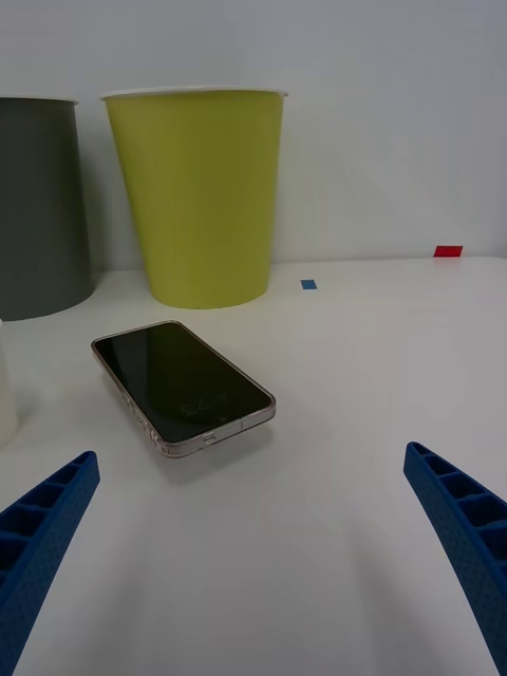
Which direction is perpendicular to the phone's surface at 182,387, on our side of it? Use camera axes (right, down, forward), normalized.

(-0.02, -0.90, -0.45)

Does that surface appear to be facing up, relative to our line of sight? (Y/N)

Y

